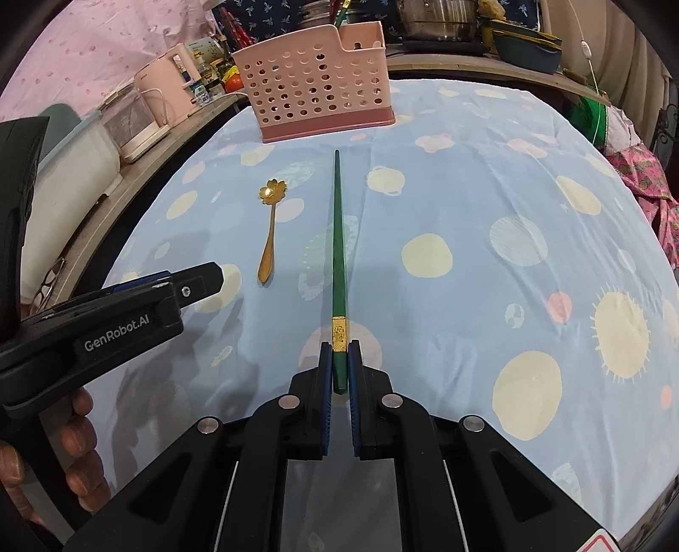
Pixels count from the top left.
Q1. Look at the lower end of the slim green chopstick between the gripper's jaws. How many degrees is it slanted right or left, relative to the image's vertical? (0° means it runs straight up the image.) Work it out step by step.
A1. Ends: lower x=340, y=394; upper x=337, y=150
Result: 1° right

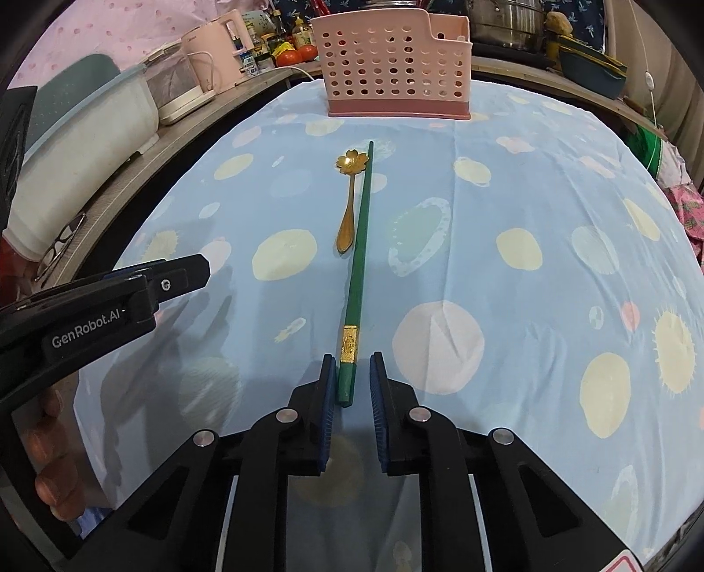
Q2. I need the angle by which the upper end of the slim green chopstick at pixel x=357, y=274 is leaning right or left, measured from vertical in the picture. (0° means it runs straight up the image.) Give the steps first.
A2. Ends: upper x=371, y=141; lower x=343, y=407
Result: 6° right

